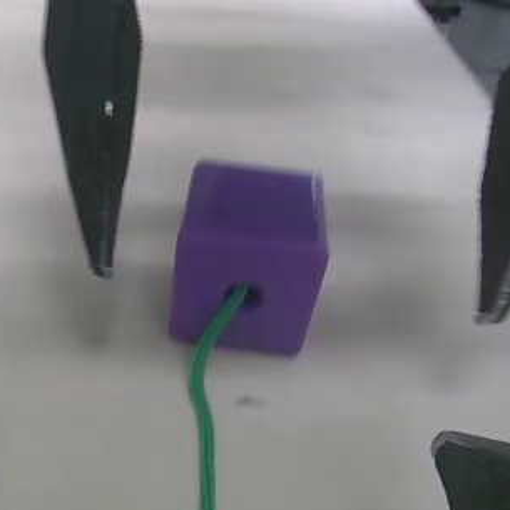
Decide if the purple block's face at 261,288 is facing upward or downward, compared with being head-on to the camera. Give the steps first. Normal (right, down, forward): x=-0.01, y=0.53, z=-0.85
Result: downward
